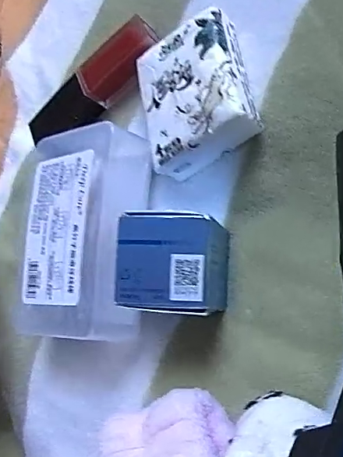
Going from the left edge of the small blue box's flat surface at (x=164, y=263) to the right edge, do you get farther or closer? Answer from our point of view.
closer
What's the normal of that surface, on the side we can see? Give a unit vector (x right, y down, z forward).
(-0.44, -0.17, -0.88)
